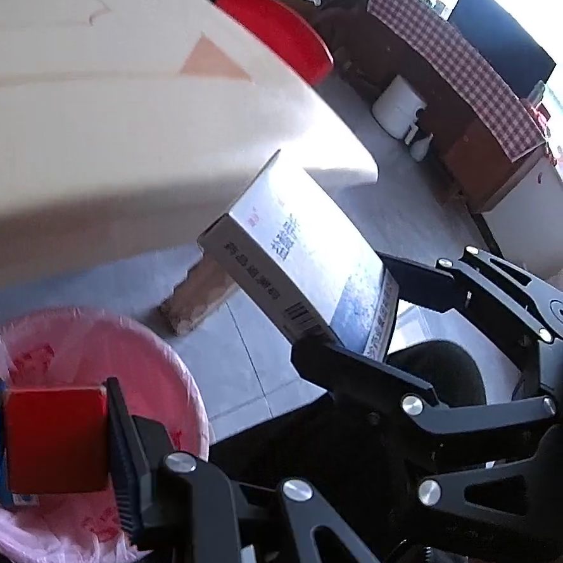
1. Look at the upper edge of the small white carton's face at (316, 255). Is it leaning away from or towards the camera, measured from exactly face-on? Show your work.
Normal (right, down, forward): (0.65, -0.39, -0.65)
Result: Away.
